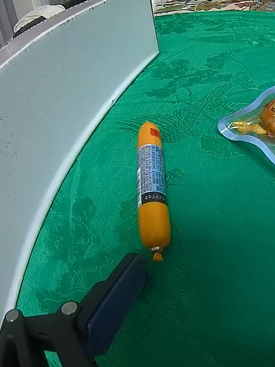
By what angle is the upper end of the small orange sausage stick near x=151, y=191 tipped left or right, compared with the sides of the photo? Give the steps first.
Ends: upper x=150, y=121; lower x=158, y=261
Result: left by 3 degrees
